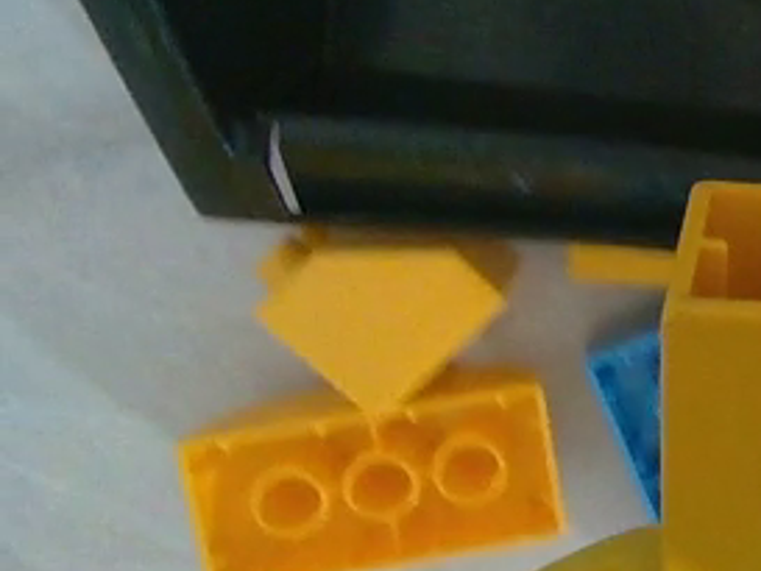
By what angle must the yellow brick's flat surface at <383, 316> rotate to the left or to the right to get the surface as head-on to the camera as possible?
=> turn it 11° to the right
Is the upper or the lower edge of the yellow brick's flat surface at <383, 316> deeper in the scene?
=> the lower edge
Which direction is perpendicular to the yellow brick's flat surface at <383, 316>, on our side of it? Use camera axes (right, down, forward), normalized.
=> [-0.19, 0.23, -0.96]
